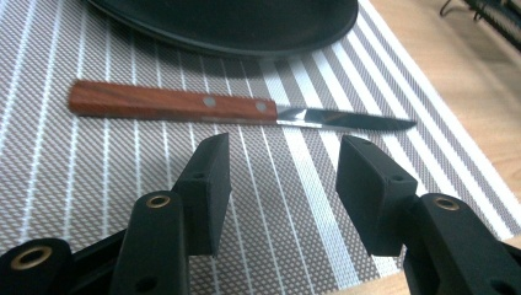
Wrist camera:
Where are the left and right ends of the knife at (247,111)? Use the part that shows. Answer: (69,96) and (414,126)
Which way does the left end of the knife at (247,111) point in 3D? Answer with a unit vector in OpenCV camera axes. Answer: [-0.94, -0.04, -0.33]
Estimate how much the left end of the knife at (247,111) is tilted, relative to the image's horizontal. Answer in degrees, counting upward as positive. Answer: 5
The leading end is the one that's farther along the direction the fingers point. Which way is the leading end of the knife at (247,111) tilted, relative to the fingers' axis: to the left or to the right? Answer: to the right
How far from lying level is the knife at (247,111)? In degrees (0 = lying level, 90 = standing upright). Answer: 2 degrees
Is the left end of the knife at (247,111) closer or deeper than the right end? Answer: closer
